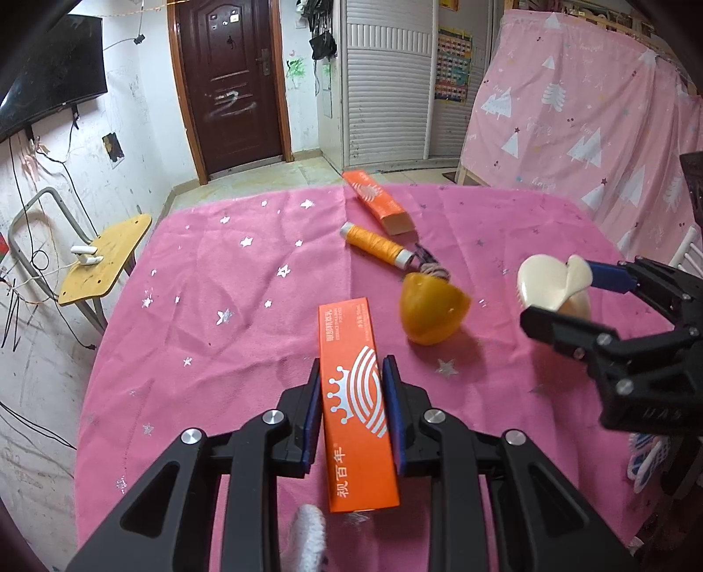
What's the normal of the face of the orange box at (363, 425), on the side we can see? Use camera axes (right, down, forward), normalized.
[-0.11, -0.71, -0.70]
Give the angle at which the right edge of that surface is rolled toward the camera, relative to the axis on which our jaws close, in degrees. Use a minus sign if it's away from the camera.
7
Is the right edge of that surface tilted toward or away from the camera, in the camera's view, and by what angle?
5° toward the camera
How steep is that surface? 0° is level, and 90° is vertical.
7°
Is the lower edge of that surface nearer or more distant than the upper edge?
nearer
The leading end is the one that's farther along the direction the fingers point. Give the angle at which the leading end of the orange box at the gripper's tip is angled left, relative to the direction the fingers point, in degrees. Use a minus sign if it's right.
5
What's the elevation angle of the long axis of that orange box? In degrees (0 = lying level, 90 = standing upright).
2°
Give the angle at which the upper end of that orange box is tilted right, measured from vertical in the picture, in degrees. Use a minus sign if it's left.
-5
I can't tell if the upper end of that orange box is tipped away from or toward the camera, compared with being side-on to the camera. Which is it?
away from the camera
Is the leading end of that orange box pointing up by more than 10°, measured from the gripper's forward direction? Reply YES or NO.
YES
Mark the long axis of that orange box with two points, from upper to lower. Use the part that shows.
(345, 299) and (362, 511)
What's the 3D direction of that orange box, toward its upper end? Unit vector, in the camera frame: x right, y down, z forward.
[-0.07, -0.71, 0.70]
